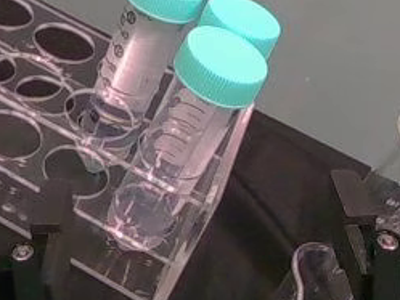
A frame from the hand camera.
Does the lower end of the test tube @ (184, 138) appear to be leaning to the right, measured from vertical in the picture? No.
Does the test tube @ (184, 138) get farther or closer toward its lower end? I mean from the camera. Farther.
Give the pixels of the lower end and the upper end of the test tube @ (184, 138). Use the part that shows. (123, 245) and (240, 37)
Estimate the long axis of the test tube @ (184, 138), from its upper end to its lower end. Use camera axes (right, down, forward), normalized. x=-0.38, y=0.62, z=0.68
